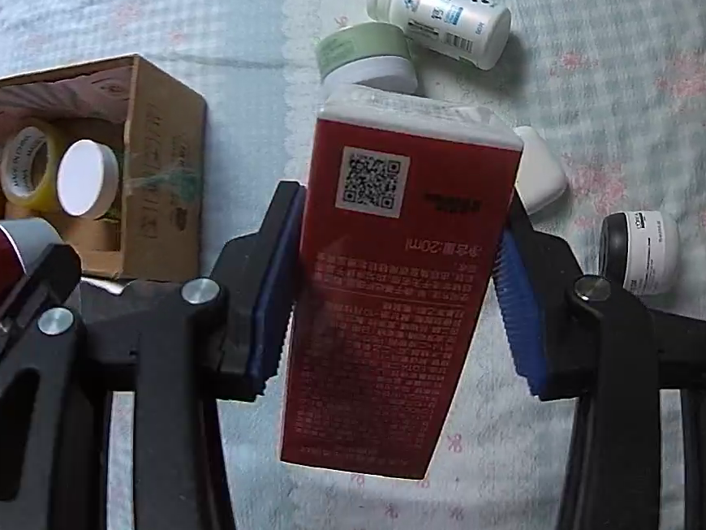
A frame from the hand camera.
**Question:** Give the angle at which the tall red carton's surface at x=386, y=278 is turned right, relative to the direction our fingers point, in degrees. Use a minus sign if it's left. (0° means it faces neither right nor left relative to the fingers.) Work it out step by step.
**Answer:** Normal (right, down, forward): [-0.10, 0.40, -0.91]
Fingers: [0.07, -0.60, 0.79]
Result: -2

